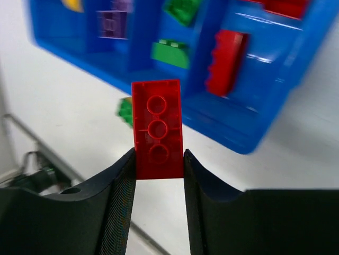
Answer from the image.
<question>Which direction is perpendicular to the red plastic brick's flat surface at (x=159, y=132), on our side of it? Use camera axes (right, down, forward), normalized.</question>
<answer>x=-0.07, y=-0.01, z=-1.00</answer>
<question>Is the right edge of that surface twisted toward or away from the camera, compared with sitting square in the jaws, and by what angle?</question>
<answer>toward by 4 degrees</answer>
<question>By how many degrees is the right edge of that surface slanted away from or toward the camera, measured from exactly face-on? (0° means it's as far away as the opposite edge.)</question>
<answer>toward by 7 degrees</answer>
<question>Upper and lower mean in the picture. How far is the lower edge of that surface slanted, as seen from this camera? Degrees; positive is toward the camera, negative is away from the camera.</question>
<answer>-1</answer>
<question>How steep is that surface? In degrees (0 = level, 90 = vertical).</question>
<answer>38 degrees</answer>
